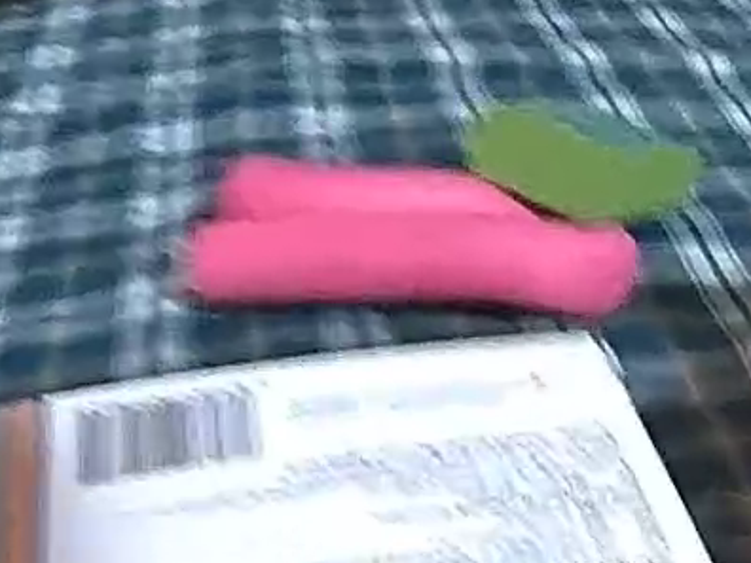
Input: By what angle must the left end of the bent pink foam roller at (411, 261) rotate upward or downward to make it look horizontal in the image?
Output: Turn it down by 1 degree.
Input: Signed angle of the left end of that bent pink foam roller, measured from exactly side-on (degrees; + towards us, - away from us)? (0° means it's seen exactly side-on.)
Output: 5
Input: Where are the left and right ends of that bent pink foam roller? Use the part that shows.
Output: (184, 265) and (638, 269)
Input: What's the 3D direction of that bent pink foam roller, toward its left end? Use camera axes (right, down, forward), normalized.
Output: [-1.00, -0.01, -0.05]
